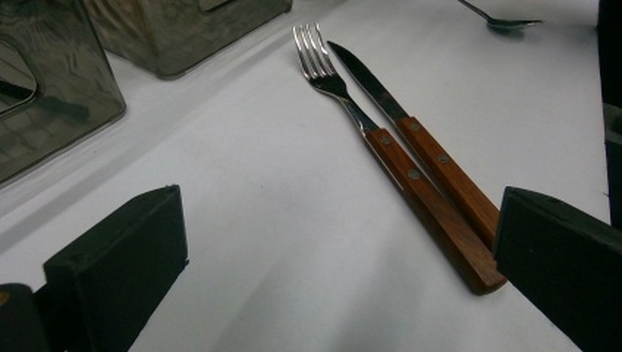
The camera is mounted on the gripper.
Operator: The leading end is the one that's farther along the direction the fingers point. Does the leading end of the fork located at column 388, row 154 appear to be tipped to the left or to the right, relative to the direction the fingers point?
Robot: to the left
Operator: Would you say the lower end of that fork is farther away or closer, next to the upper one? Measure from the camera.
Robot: closer
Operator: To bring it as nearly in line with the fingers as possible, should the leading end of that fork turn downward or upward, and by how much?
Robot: turn it downward by 31 degrees
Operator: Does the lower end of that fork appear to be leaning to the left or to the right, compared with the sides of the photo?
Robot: to the right
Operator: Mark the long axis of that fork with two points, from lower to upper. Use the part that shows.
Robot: column 496, row 288 and column 289, row 32
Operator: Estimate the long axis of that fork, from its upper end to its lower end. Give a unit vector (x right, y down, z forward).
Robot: x=0.39, y=0.70, z=-0.60
